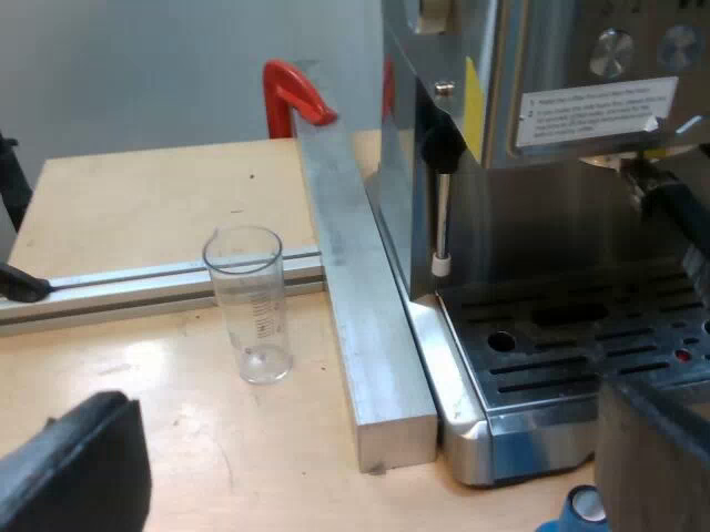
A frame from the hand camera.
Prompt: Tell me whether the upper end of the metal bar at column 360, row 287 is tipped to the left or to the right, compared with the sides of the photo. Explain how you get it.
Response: Ends: upper column 315, row 108; lower column 406, row 467
Result: left

